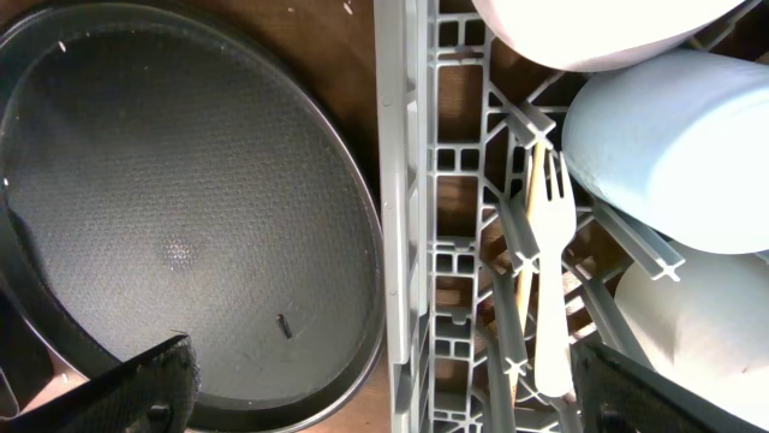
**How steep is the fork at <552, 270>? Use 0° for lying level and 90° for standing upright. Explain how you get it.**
Ends: upper <550, 152>; lower <552, 396>
Axis, lower to upper (right, down, forward): (-0.16, -0.92, -0.36)
Up: (-0.20, 0.35, -0.92)
Result: 3 degrees

